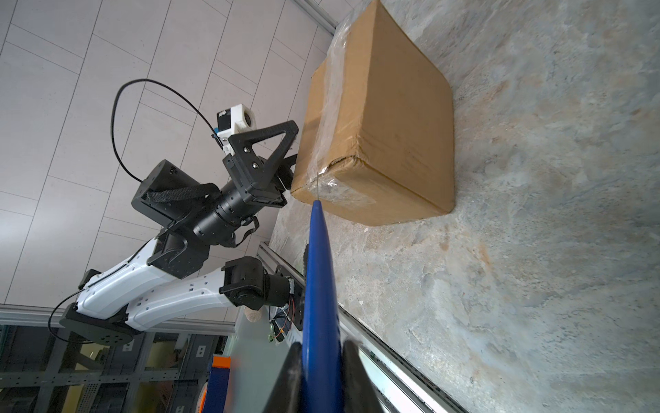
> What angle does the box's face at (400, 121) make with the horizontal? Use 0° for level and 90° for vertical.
89°
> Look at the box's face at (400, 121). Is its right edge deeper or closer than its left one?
deeper
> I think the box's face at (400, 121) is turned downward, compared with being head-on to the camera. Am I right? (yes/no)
no
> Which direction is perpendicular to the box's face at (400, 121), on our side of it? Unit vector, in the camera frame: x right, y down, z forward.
(0.58, -0.16, -0.80)
